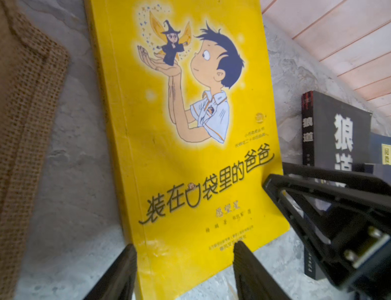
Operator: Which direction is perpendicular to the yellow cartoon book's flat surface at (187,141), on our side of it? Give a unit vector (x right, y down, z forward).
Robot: [0.49, -0.04, -0.87]
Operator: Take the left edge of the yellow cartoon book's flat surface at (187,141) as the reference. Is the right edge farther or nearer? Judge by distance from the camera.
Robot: Farther
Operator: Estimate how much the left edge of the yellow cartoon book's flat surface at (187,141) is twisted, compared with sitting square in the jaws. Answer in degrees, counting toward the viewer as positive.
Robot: 26
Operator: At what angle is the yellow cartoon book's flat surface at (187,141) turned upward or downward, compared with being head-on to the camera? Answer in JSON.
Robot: {"direction": "up", "degrees": 6}
